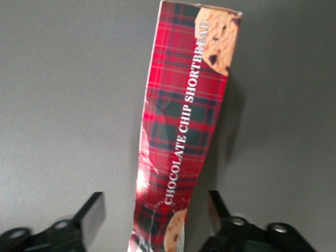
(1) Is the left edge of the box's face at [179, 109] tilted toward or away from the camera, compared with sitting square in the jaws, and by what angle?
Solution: 1° away from the camera.
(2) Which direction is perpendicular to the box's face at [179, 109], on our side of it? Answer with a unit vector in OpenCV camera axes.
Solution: x=-0.02, y=0.09, z=-1.00
